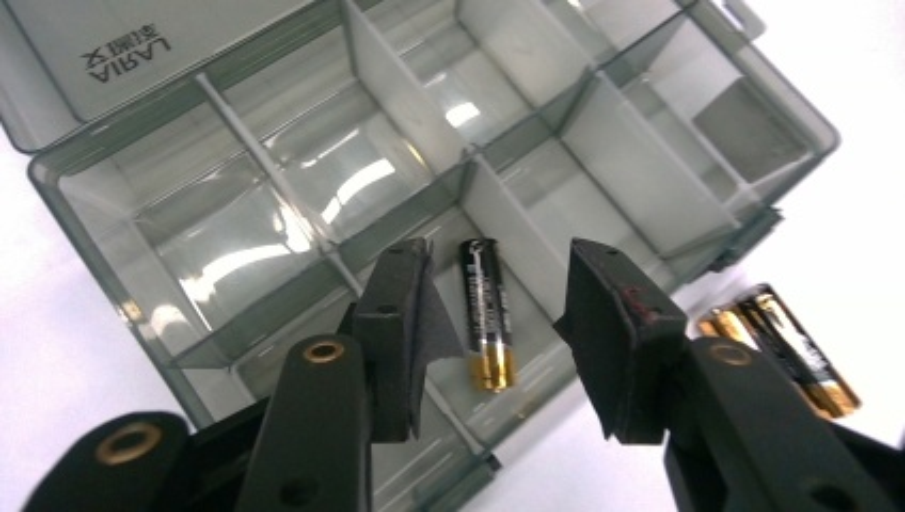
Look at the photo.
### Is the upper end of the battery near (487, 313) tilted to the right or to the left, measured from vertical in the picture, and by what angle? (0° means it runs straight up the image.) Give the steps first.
Ends: upper (479, 238); lower (496, 391)
Result: to the left by 6 degrees

